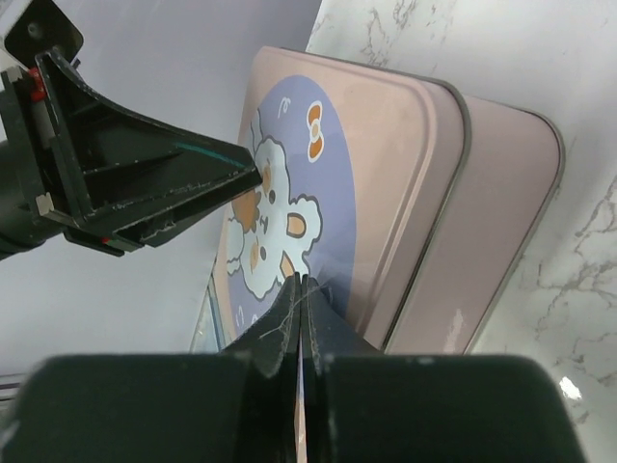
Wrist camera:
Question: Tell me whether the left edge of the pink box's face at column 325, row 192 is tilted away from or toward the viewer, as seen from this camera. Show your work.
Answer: Normal (right, down, forward): x=-0.90, y=-0.05, z=-0.44
Result: Away from the viewer.

